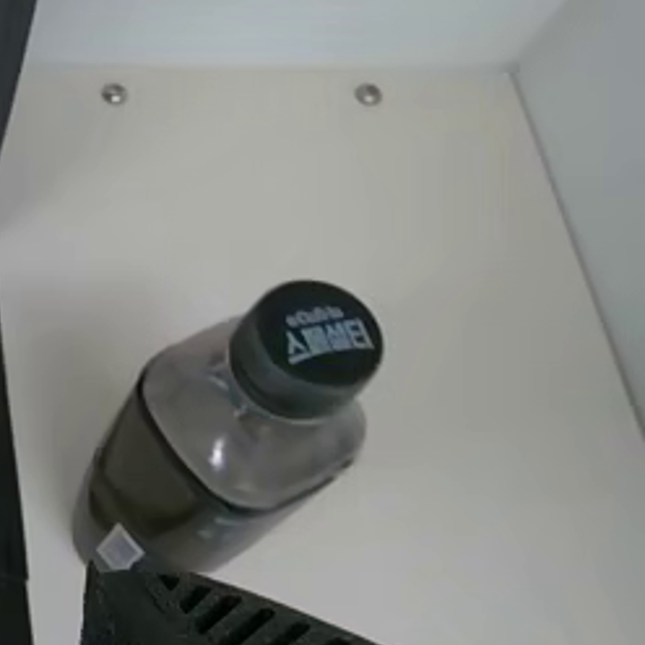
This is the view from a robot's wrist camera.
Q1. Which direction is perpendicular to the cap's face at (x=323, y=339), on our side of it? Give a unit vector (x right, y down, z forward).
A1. [0.40, -0.52, -0.75]

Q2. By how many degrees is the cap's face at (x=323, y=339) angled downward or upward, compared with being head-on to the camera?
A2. up by 34 deg

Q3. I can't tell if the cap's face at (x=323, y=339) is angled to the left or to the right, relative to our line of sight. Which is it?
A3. right

